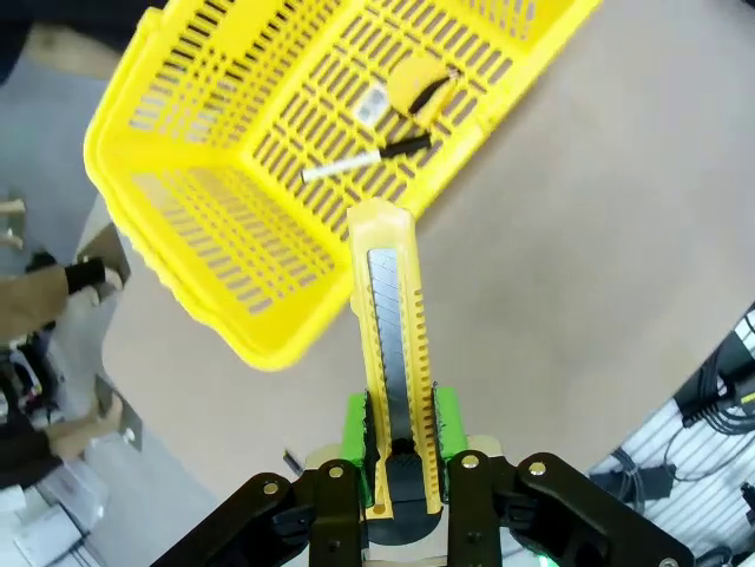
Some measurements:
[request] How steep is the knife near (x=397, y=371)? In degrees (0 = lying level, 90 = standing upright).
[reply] 0 degrees
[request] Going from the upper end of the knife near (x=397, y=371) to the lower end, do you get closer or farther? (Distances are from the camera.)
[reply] farther
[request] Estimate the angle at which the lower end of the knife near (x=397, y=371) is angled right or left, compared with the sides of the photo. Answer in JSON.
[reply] {"direction": "right", "degrees": 6}
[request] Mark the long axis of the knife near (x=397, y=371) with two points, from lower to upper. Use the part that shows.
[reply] (x=416, y=544) and (x=377, y=198)
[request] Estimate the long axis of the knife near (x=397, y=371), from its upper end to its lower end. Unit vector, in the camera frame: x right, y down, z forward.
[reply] x=0.12, y=0.98, z=0.15
